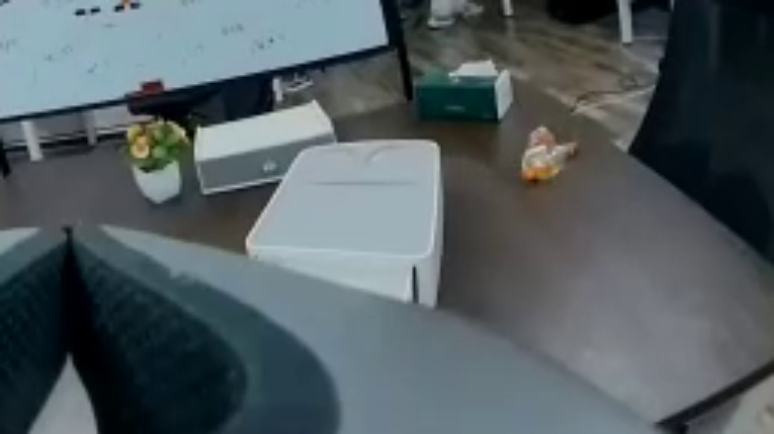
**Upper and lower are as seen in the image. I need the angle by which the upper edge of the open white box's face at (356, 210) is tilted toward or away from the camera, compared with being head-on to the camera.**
56 degrees away

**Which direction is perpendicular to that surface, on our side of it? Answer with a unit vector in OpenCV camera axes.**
[-0.07, -0.82, -0.57]

